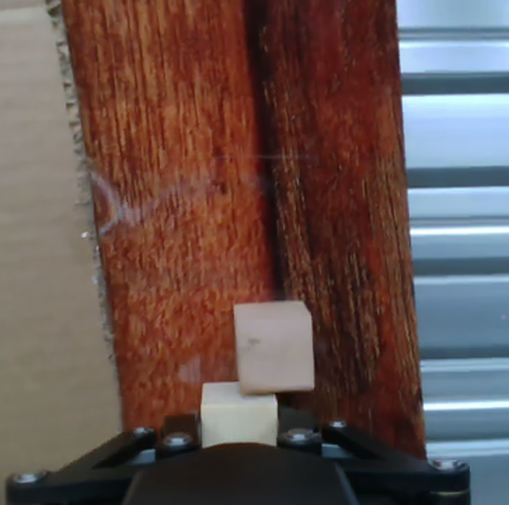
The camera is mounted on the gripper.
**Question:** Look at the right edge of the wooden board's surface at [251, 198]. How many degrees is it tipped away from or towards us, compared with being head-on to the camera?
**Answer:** 3° away from us

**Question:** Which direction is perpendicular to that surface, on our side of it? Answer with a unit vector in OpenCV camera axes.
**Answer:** [0.06, 0.13, -0.99]

